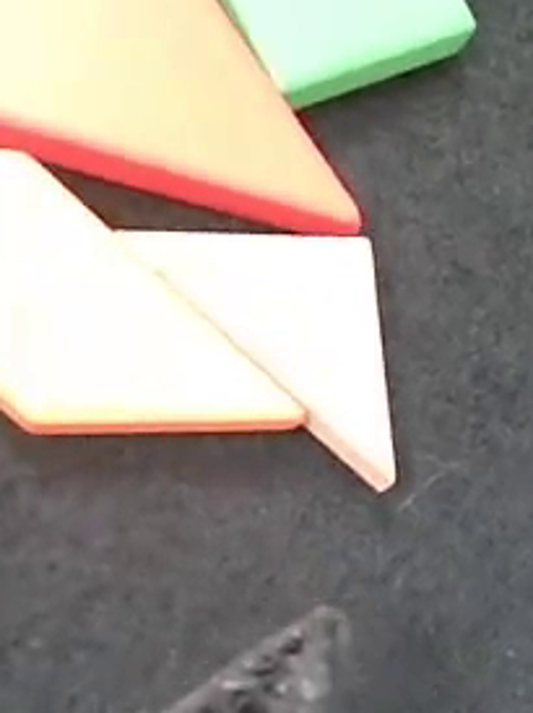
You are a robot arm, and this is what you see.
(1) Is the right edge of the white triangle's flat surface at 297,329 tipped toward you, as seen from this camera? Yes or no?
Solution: no
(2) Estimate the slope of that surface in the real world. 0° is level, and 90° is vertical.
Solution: 2°
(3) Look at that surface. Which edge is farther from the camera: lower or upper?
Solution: upper
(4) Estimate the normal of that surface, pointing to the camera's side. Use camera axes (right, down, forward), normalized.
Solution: [0.23, -0.24, -0.94]
